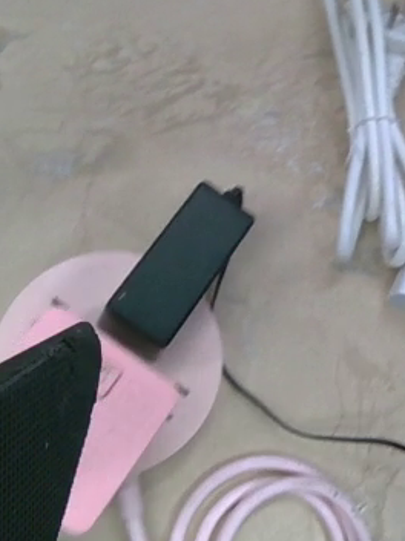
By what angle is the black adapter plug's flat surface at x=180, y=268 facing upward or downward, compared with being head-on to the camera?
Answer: 13° up.
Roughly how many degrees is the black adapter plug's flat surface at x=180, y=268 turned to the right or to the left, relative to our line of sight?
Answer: 7° right.
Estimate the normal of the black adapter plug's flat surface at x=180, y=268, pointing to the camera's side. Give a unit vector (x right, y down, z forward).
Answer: (0.15, -0.22, -0.96)
